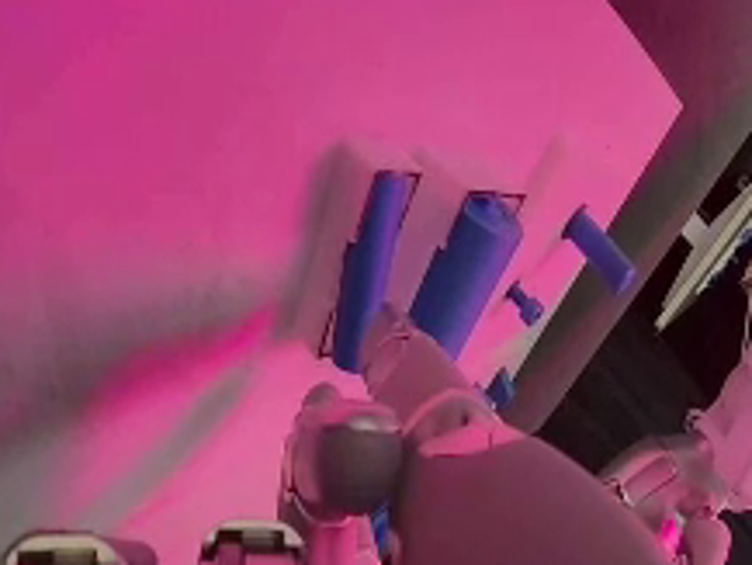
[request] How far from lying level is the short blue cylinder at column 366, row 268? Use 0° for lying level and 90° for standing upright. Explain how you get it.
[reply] Ends: upper column 399, row 171; lower column 337, row 365
Axis, lower to upper (right, down, forward): x=0.35, y=-0.86, z=-0.37
Up: x=0.63, y=0.59, z=-0.51
Result: 6°
